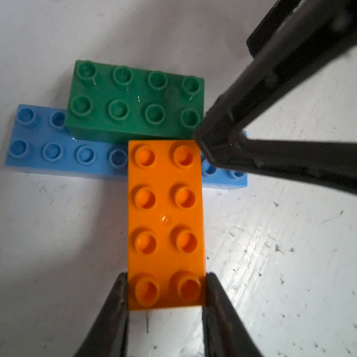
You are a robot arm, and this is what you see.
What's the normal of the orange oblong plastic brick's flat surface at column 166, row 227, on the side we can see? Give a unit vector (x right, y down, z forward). [0.14, -0.16, -0.98]
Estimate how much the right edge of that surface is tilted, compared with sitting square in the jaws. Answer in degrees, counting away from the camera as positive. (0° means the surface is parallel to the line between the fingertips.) 5
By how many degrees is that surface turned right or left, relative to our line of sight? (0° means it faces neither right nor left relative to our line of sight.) 5 degrees right
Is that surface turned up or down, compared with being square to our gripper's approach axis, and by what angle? 40 degrees up
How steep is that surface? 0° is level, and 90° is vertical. 3 degrees
